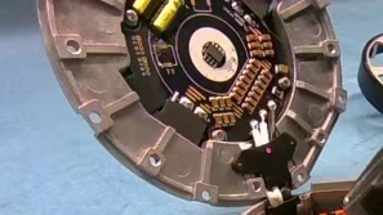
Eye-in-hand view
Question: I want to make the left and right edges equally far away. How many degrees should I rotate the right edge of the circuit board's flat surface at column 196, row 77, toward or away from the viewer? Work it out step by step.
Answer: Normal (right, down, forward): x=0.38, y=-0.24, z=-0.89
Result: turn it 24 deg toward the viewer

